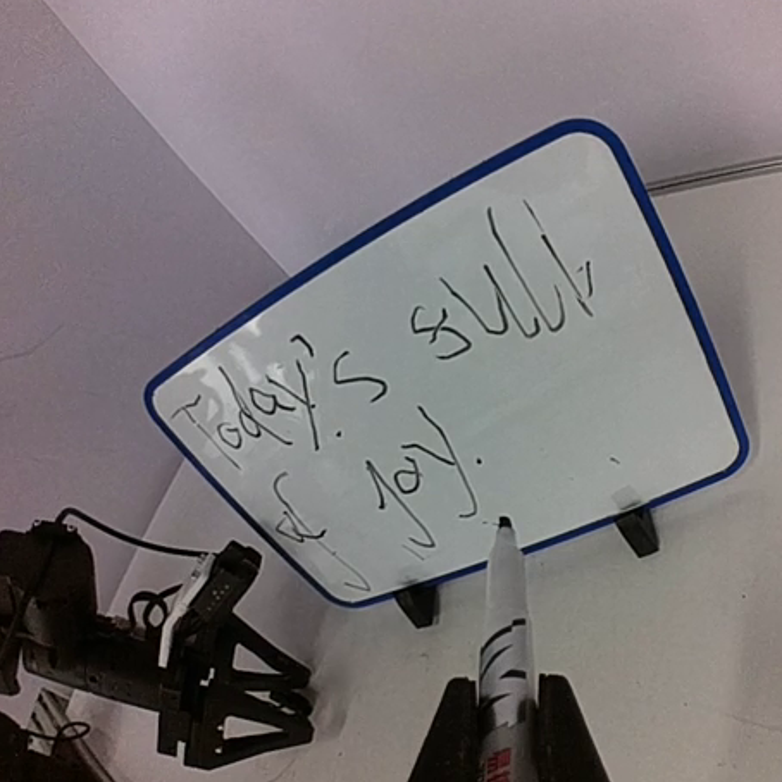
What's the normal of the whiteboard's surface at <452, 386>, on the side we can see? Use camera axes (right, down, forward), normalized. x=-0.20, y=0.54, z=-0.82
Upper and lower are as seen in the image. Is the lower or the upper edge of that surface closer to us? upper
